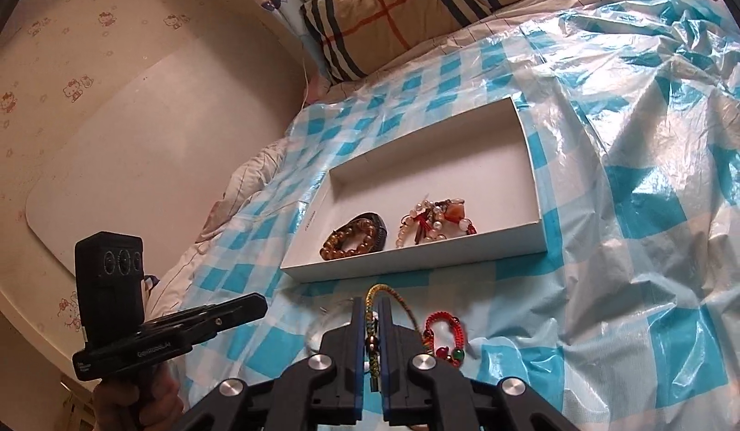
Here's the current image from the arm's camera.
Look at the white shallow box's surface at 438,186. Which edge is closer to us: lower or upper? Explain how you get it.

Normal (right, down, forward): x=-0.59, y=-0.61, z=-0.53
Result: The lower edge

